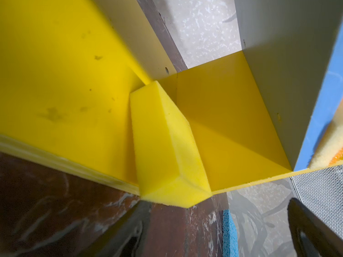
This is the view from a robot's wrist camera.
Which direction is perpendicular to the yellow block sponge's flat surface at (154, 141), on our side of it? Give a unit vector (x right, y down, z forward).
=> [-0.45, -0.43, -0.78]
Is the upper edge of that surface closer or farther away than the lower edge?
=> farther away
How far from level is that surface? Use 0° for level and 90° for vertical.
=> 87°
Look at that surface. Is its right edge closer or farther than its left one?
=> closer
